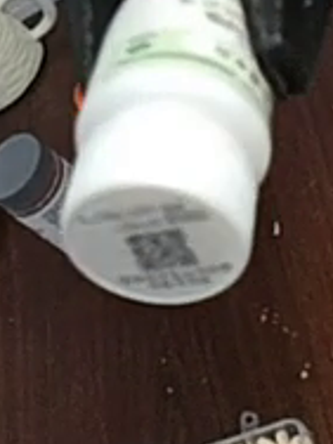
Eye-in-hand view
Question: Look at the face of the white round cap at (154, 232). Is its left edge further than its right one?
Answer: Yes

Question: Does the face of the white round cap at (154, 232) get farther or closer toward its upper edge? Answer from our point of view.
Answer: Closer

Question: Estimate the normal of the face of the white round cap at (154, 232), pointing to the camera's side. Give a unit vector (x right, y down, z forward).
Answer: [-0.11, 0.73, -0.68]

